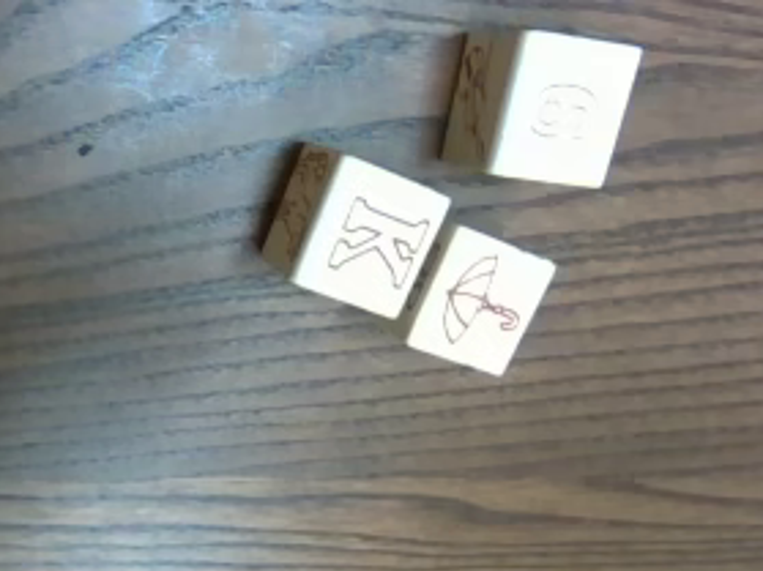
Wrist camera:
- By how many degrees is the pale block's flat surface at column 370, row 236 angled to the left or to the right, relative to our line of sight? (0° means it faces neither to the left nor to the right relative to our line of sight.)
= 22 degrees right.
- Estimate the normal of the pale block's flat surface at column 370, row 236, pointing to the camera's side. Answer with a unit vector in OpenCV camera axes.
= x=0.38, y=0.19, z=-0.91
